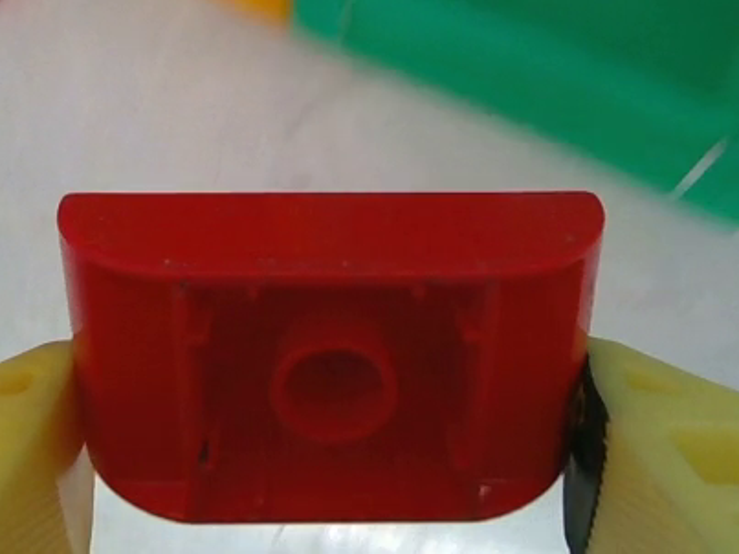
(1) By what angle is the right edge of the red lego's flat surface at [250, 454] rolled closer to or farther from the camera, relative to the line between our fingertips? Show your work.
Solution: Normal (right, down, forward): (0.06, 0.54, -0.84)
Line between the fingertips: (1.00, -0.02, 0.06)
Result: 0 deg
